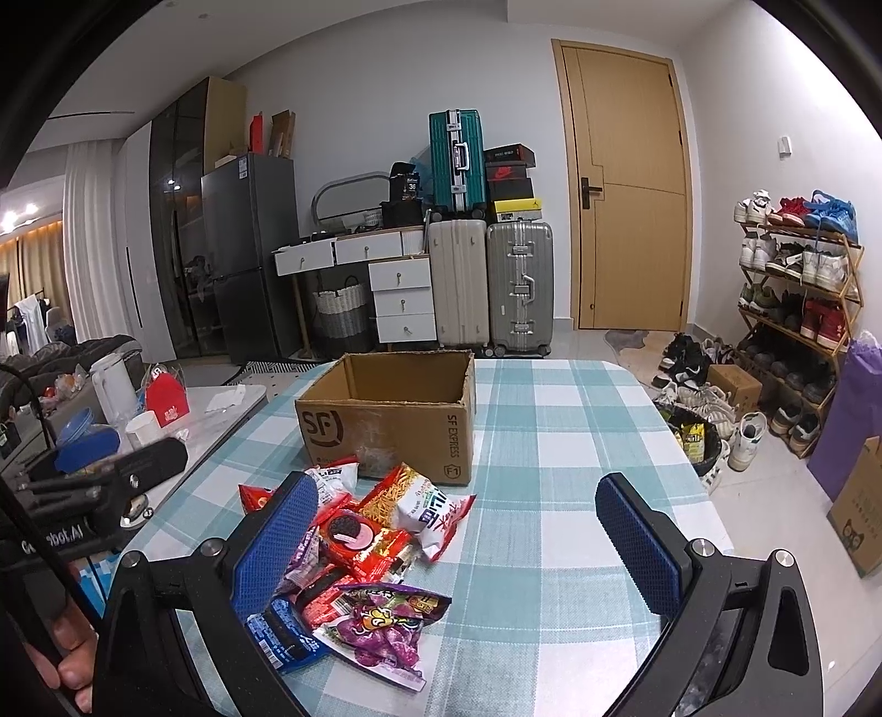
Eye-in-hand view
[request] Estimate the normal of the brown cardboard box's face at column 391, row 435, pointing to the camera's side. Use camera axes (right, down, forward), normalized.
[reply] [-0.19, 0.33, -0.92]
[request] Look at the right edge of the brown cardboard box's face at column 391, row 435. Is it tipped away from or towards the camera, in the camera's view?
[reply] towards
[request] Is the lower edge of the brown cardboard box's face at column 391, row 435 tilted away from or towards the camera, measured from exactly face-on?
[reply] away
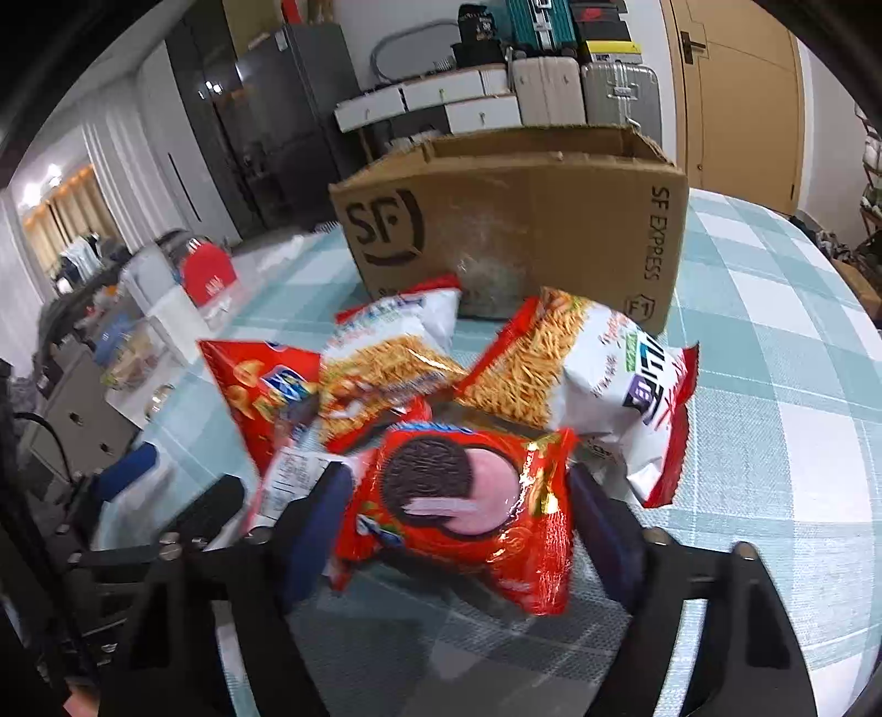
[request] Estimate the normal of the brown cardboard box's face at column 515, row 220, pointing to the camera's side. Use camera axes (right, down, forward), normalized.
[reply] [-0.37, 0.68, -0.63]
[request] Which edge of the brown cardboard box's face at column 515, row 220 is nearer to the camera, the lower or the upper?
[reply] upper
